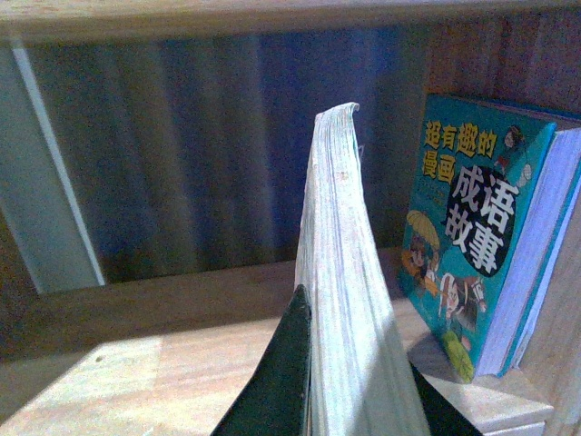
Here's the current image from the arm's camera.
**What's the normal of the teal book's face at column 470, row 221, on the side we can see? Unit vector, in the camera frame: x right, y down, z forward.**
(-0.99, 0.07, -0.14)

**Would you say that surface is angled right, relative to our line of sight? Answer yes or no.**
no

